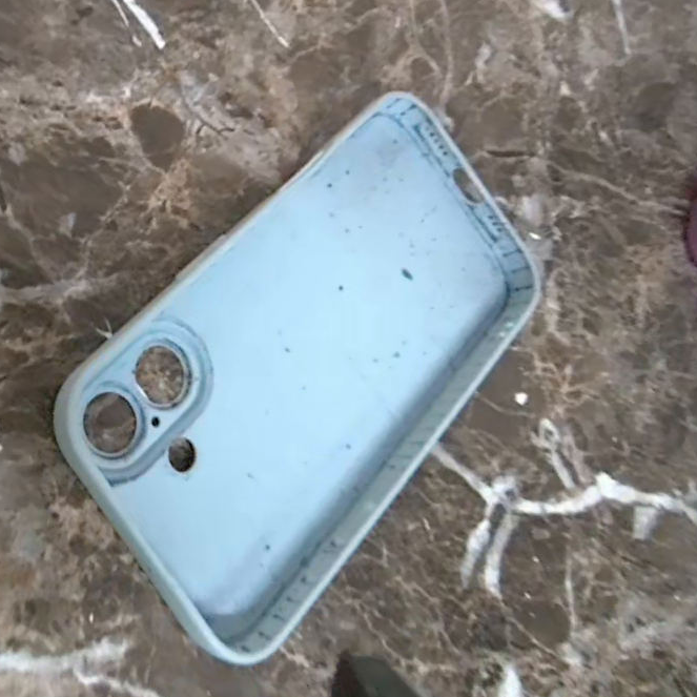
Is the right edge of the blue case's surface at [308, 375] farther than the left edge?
Yes.
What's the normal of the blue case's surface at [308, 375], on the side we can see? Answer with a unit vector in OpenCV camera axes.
[0.65, -0.16, -0.74]
